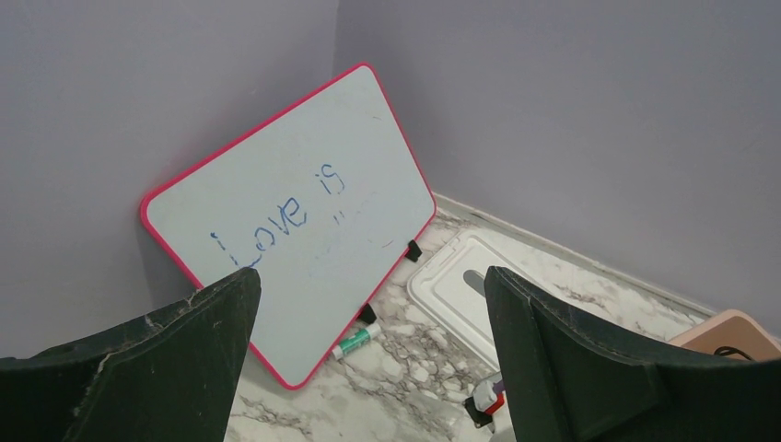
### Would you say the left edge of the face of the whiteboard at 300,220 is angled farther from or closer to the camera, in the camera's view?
closer

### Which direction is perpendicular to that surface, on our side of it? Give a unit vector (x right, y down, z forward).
(0.74, -0.04, -0.67)

